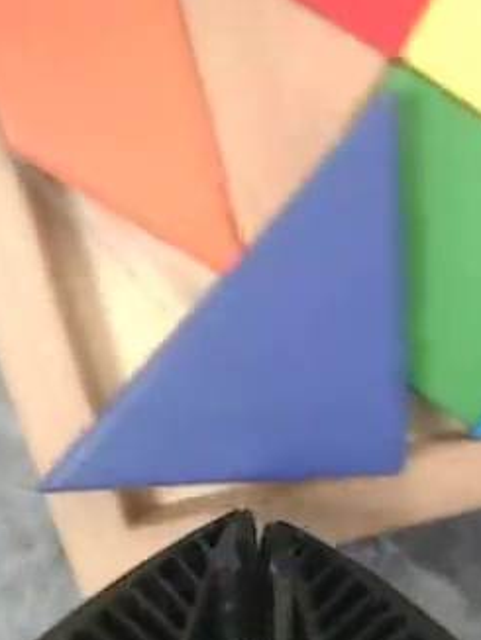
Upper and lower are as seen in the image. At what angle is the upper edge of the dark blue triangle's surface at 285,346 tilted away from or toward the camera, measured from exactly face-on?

10 degrees toward.

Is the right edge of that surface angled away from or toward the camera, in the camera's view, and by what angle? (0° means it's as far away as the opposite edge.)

5 degrees away.

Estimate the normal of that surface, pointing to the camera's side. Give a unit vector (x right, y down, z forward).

(0.04, 0.14, -0.99)

